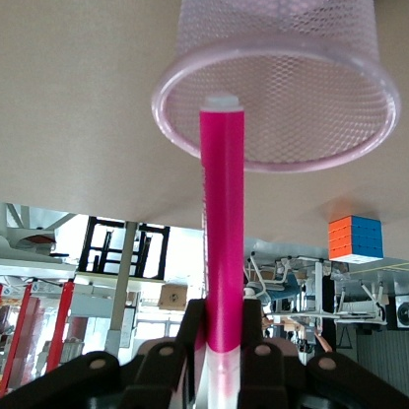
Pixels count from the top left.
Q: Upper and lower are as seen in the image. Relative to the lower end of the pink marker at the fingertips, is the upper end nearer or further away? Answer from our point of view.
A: nearer
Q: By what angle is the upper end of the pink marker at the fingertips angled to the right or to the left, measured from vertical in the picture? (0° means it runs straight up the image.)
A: 0 degrees
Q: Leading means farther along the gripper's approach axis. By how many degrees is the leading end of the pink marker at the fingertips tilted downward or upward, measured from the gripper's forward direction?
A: 69 degrees downward
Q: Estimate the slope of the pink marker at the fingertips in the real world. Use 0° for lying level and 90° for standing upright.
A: 42 degrees
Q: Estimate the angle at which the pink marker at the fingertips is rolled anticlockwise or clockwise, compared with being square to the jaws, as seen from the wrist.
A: 3 degrees clockwise
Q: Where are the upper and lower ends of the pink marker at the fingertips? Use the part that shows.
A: (x=224, y=95) and (x=226, y=408)
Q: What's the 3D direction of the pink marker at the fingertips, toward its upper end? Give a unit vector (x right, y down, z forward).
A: (-0.03, -0.87, -0.50)
